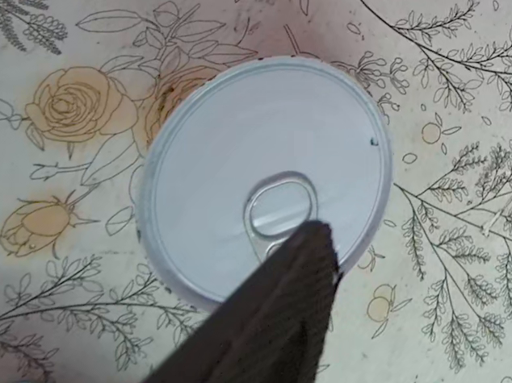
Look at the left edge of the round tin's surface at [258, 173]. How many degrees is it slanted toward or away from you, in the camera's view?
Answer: away by 2°
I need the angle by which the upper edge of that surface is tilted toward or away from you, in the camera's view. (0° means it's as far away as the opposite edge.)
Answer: toward by 7°
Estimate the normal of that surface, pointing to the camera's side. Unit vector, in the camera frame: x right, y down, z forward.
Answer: (-0.04, 0.15, -0.99)
